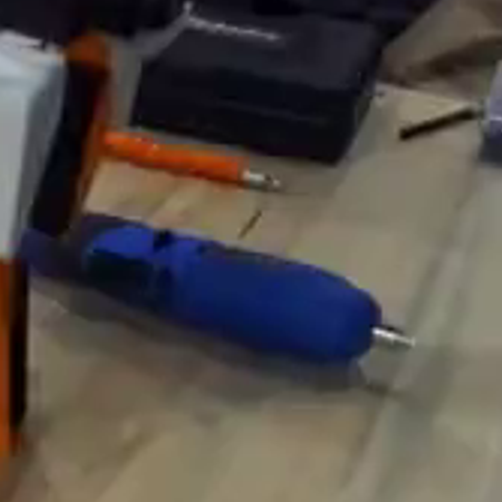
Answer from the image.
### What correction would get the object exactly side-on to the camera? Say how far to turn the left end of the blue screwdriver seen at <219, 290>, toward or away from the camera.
turn it toward the camera by 21 degrees

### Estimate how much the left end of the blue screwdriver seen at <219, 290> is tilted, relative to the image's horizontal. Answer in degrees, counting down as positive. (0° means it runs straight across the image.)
-18

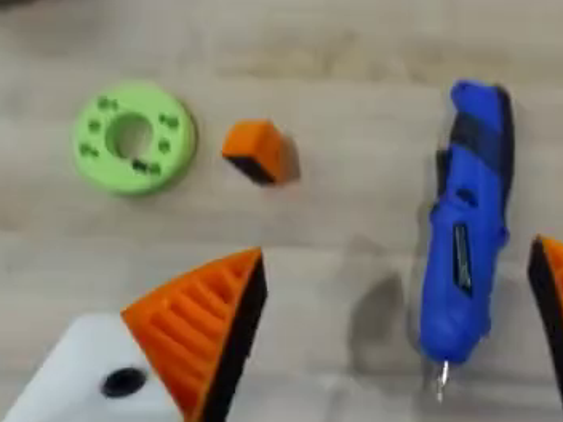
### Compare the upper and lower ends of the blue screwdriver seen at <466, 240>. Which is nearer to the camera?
lower

